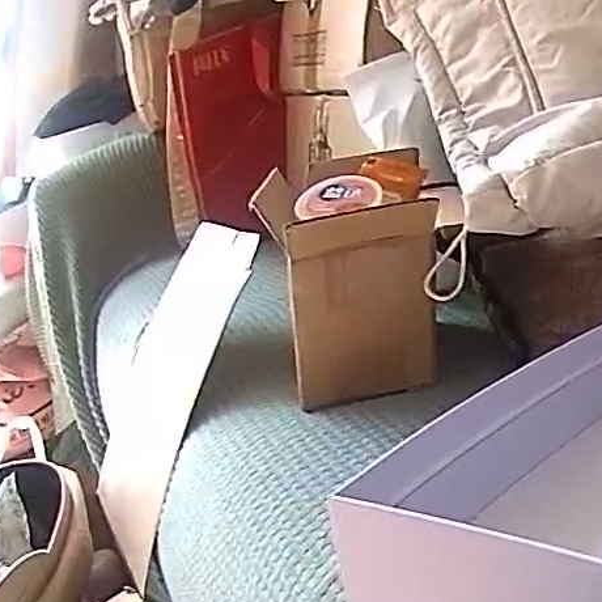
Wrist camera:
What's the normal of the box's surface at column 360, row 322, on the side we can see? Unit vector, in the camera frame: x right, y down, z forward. [-0.09, 0.31, -0.95]
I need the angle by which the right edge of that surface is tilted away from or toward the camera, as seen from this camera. toward the camera by 1 deg
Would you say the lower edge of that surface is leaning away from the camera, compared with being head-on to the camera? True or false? true
